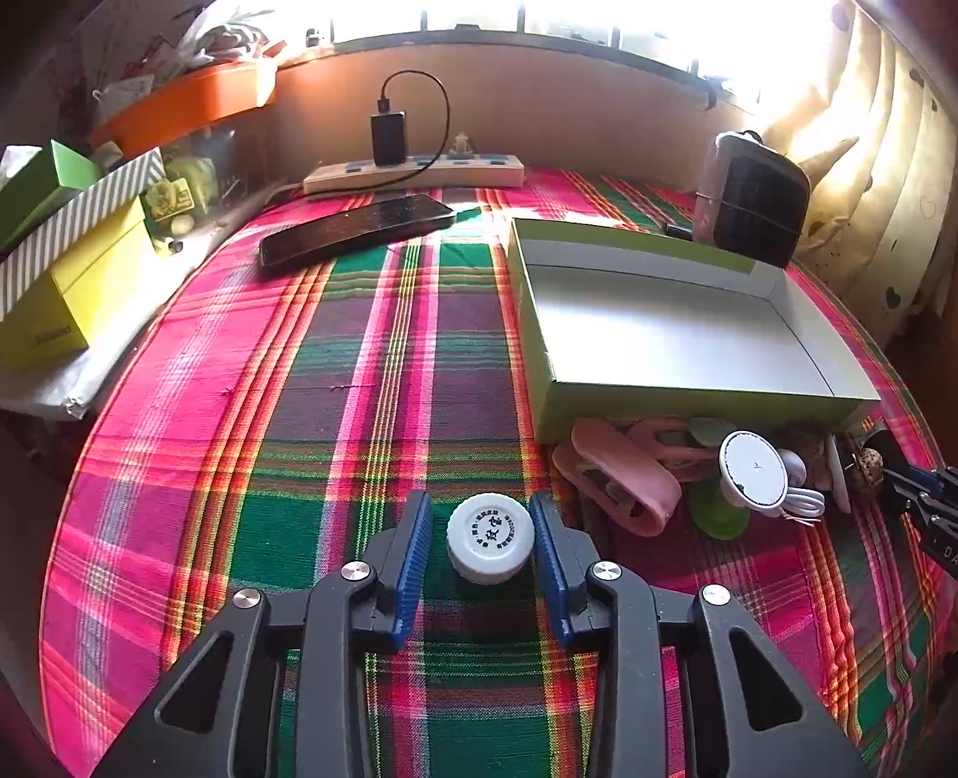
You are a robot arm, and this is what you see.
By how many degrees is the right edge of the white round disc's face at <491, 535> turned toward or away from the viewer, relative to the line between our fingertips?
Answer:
Toward by 2 degrees
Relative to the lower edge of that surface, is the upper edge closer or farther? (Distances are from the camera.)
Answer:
Farther
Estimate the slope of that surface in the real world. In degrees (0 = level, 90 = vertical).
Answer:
7 degrees
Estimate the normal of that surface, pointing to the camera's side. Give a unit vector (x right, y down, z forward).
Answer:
(-0.02, -0.59, -0.81)
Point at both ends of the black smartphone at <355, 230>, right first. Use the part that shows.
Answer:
<454, 208> and <258, 261>
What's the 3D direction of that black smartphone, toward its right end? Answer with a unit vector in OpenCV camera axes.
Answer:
(0.87, -0.34, 0.35)
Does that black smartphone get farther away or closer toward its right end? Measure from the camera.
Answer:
Farther away
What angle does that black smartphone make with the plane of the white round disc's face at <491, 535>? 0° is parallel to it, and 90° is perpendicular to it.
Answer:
6 degrees
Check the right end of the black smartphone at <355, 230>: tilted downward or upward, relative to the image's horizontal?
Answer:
Up
